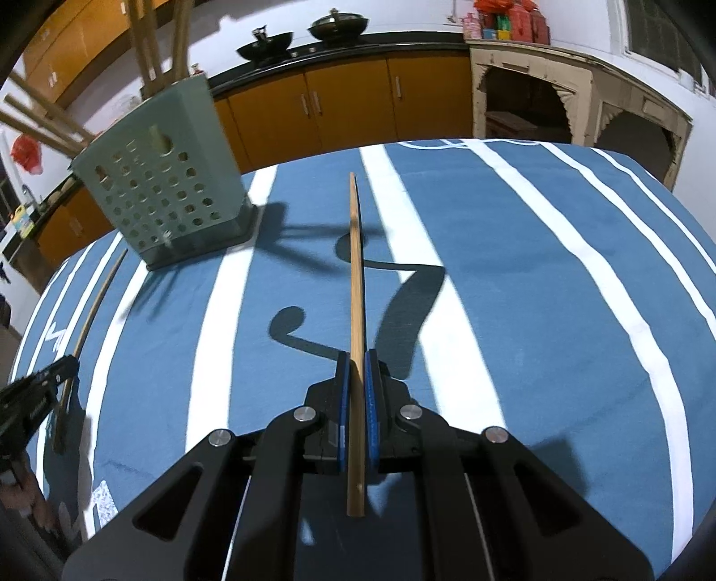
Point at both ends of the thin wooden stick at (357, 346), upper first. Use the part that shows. (355, 172) and (359, 516)
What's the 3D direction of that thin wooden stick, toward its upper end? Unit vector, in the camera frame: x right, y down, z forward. (-0.01, -0.76, 0.65)
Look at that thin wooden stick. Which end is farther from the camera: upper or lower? upper
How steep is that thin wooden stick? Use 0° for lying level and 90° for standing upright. 1 deg
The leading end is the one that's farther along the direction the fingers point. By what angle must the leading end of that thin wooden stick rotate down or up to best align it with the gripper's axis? turn it 34 deg down
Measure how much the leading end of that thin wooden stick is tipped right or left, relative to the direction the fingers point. 1 deg left
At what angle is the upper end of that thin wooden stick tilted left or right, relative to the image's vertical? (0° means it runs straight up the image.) 1 deg left
